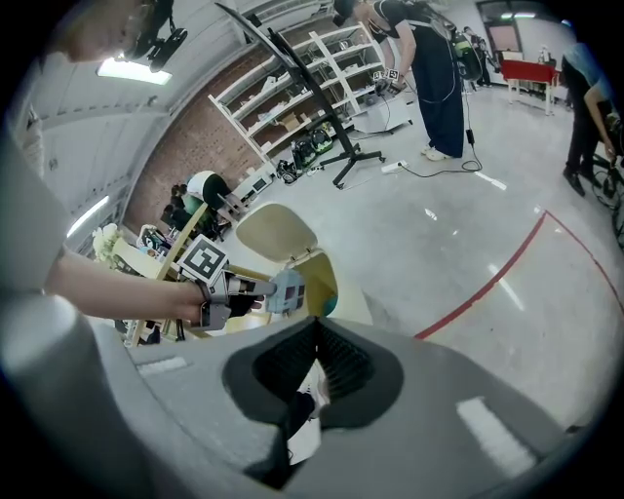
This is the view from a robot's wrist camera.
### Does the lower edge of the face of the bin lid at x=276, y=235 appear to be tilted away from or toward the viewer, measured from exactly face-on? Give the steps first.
Normal (right, down, forward): (0.20, 0.79, -0.58)
Result: Away

